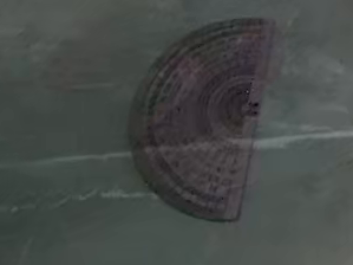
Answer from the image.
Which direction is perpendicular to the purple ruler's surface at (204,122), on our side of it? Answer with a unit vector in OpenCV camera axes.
(0.02, -0.58, -0.82)
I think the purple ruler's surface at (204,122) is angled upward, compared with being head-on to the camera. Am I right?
yep
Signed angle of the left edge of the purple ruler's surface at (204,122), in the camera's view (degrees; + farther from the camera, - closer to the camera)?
-3
